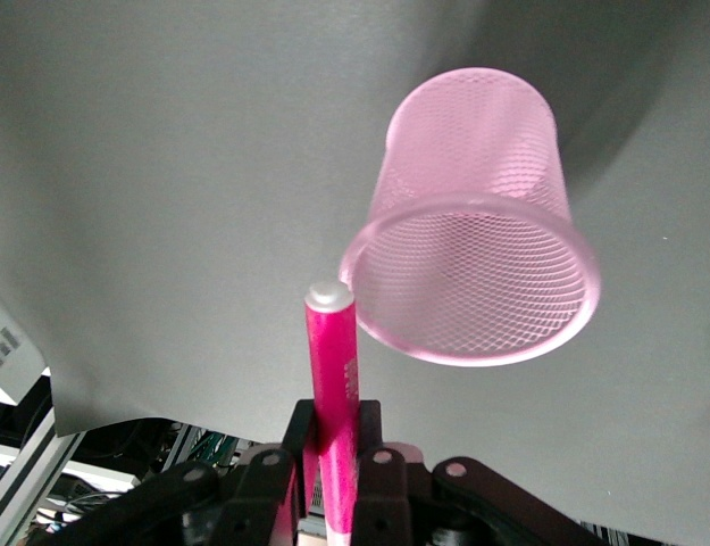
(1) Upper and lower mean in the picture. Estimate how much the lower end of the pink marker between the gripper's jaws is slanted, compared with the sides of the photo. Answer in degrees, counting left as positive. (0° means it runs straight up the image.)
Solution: -3
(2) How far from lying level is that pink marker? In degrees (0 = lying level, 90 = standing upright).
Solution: 23 deg
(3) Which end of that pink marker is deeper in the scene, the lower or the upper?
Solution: Lower
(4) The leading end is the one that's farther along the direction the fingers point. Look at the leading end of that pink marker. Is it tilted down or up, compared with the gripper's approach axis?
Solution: Down
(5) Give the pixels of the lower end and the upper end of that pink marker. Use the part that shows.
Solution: column 343, row 545 and column 329, row 281
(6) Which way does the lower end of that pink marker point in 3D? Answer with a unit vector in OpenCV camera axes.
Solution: (0.02, 0.91, 0.42)
